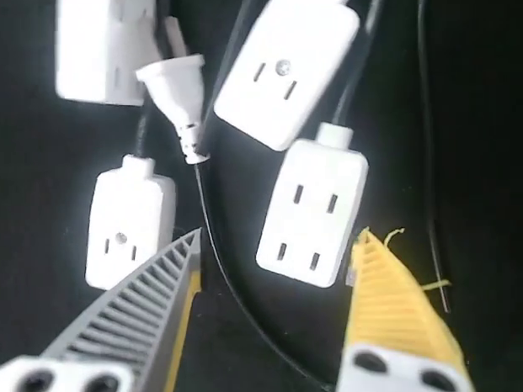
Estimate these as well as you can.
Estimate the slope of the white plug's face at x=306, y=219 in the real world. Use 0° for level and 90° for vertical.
6°.
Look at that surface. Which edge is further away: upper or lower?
The lower edge.
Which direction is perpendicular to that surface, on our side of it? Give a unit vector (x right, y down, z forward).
(-0.13, 0.21, -0.97)
